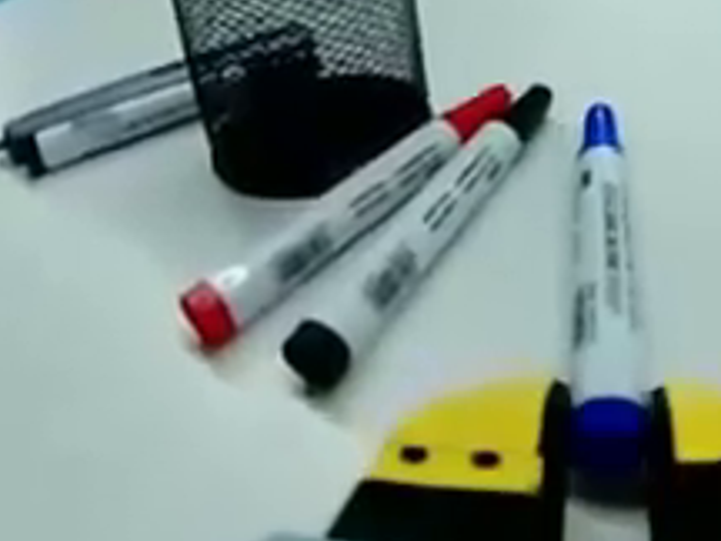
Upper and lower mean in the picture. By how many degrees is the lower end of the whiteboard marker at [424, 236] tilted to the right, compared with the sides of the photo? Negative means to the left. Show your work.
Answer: Ends: lower [307, 385]; upper [544, 87]
Result: -38
